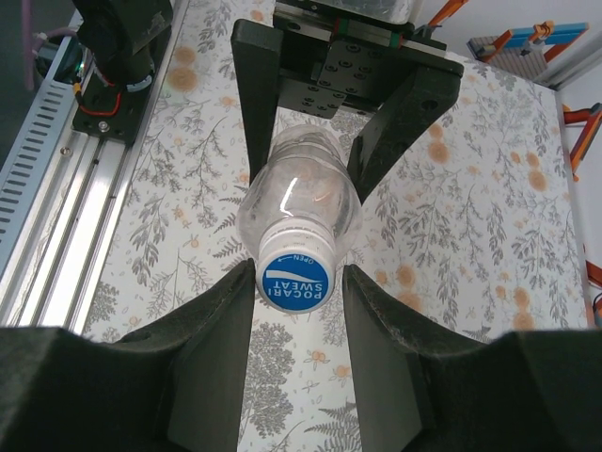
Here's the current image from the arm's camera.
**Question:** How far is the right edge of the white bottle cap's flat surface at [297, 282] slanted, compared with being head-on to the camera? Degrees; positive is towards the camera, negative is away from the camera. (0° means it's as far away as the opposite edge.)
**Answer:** -2

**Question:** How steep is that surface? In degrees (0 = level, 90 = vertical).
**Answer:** 40 degrees

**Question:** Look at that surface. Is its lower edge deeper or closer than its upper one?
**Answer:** deeper

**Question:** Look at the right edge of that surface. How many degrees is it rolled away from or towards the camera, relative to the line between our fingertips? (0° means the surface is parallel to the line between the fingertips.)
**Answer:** 3 degrees away

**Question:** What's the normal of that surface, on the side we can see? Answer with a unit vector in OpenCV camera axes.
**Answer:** [0.04, 0.33, -0.94]

